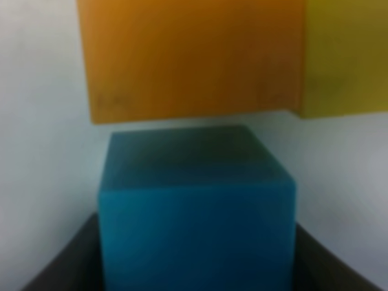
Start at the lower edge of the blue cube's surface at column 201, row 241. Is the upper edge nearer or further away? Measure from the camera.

nearer

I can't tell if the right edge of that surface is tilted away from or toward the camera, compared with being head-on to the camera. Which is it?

away

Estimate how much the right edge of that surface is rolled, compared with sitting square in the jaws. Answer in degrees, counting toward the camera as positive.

-1

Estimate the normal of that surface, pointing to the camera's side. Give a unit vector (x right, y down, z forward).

x=0.11, y=0.32, z=-0.94

